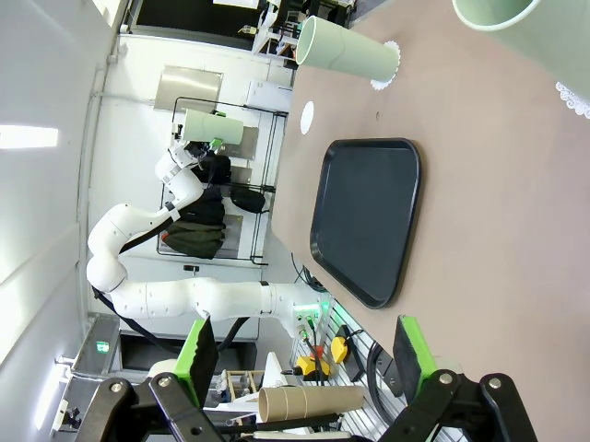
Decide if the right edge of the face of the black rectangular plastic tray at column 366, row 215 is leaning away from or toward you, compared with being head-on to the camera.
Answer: Toward
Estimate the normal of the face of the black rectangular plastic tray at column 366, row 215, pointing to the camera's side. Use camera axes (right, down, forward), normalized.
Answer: [-0.94, -0.10, -0.32]
